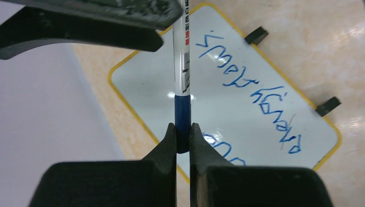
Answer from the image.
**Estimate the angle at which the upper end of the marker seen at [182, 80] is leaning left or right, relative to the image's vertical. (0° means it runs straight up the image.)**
left by 1°

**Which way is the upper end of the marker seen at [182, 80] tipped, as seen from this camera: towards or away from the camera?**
towards

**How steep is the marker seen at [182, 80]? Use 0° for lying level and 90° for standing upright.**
6°

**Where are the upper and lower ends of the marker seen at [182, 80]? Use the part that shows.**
[181, 0] and [183, 153]

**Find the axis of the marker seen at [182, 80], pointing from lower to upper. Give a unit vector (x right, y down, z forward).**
x=-0.01, y=-0.96, z=-0.28

